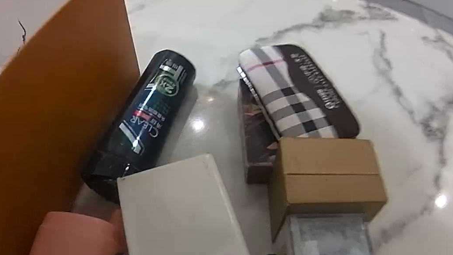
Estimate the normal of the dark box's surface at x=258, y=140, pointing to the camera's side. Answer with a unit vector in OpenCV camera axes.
[-0.10, -0.64, -0.76]
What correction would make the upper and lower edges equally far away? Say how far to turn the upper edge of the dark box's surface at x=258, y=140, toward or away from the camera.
turn it toward the camera by 38 deg
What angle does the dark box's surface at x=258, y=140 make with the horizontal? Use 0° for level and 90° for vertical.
6 deg
